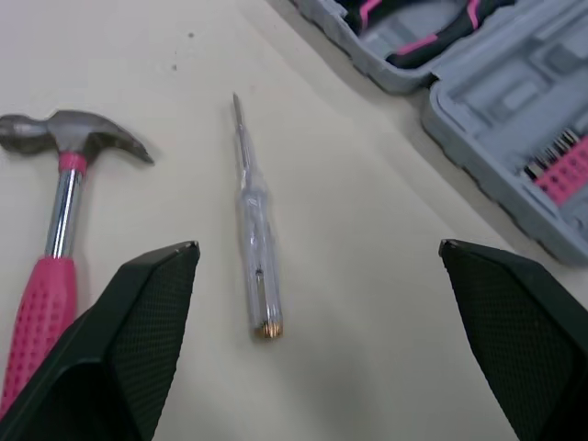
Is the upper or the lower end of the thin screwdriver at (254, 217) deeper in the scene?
the upper end
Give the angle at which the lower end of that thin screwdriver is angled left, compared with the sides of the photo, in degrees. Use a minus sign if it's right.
-7
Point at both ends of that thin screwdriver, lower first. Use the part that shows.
(269, 338) and (240, 93)
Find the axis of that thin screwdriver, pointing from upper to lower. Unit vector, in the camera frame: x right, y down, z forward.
(0.15, 0.91, -0.39)
